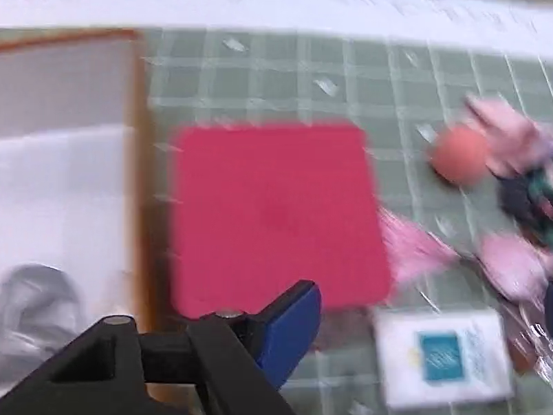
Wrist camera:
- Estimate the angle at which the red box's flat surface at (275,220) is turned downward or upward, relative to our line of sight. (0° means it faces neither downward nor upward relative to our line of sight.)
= 25° up
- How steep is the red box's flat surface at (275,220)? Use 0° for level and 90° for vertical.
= 1°
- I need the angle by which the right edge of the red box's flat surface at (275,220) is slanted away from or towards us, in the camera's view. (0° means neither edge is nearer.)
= 3° away
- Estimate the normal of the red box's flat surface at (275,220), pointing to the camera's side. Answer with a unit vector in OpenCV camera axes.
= [0.06, -0.45, -0.89]
